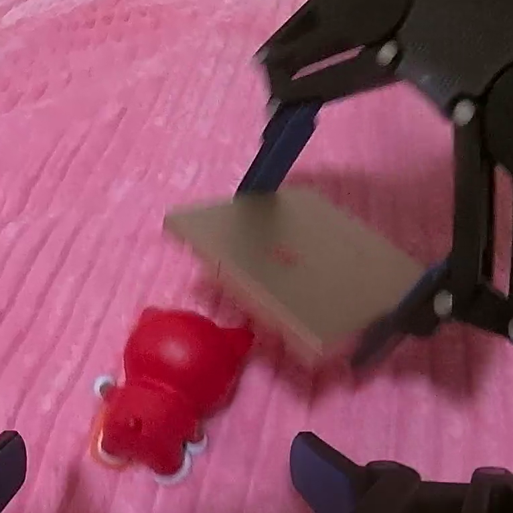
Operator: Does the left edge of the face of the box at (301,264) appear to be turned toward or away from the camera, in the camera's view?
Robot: toward
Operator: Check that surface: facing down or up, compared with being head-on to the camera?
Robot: up
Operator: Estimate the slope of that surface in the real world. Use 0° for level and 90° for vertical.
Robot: 17 deg
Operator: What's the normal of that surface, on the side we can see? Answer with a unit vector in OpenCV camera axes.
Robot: [0.19, -0.80, -0.56]
